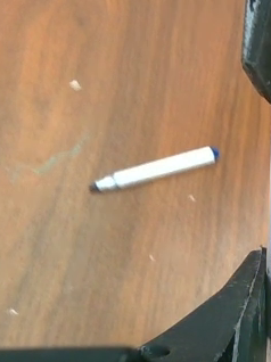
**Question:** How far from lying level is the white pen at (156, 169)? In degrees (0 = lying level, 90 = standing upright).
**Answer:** 0 degrees.

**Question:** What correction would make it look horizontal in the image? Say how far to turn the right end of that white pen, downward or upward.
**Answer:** Turn it down by 16 degrees.

